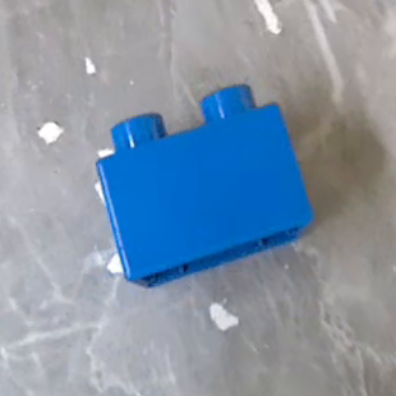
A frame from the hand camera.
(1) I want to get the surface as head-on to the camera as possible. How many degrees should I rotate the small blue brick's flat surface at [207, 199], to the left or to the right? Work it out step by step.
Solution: Normal (right, down, forward): (0.05, -0.09, -0.99)
Result: turn it 4° to the left
